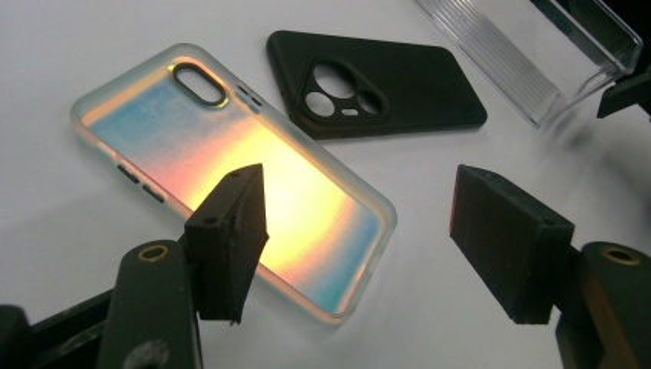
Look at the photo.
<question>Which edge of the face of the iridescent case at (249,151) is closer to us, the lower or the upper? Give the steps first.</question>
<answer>Normal (right, down, forward): x=0.39, y=-0.43, z=-0.81
Result: Lower.</answer>
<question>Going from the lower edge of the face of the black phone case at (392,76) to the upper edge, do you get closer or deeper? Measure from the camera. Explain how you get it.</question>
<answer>Normal (right, down, forward): x=0.39, y=-0.45, z=-0.80
Result: Deeper.</answer>
